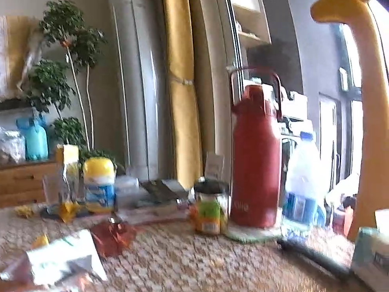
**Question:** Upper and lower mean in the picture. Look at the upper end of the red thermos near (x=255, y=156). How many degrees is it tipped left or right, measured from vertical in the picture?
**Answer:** Left by 1°.

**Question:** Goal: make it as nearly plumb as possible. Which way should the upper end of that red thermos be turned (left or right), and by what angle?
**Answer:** Turn it right by 2°.

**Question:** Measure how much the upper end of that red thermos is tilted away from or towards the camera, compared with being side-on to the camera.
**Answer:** 0°.

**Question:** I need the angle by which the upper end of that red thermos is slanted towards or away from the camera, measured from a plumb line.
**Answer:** Away from the camera by 6°.

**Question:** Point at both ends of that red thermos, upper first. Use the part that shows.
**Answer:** (x=251, y=84) and (x=253, y=228)

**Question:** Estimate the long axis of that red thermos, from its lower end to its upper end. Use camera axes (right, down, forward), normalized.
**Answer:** x=-0.01, y=-1.00, z=0.02

